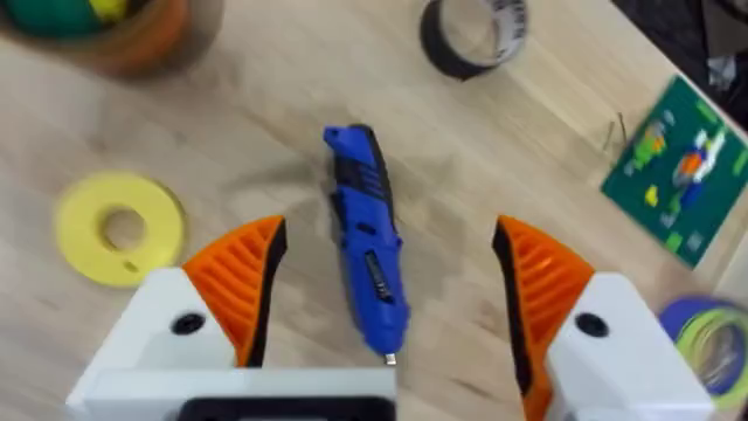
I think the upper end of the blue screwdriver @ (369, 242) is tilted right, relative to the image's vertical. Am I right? No.
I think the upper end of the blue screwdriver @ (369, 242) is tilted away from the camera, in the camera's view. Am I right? No.
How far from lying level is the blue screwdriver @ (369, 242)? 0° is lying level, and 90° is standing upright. 4 degrees.
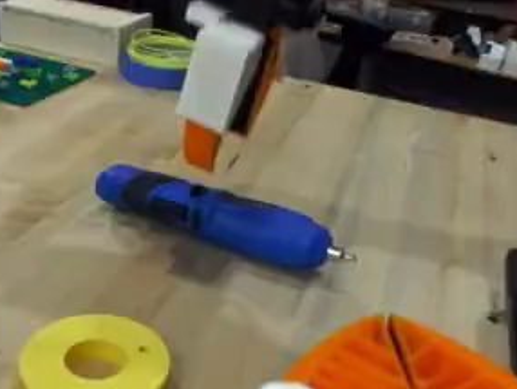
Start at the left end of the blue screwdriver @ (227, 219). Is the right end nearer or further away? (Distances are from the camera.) Nearer.
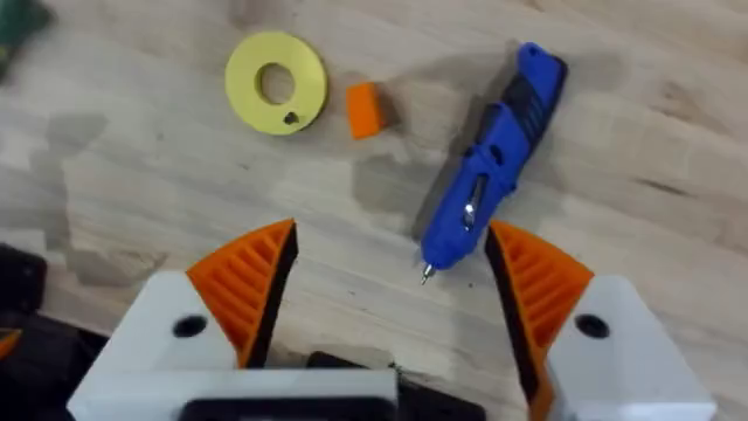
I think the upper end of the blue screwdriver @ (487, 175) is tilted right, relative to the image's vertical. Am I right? Yes.
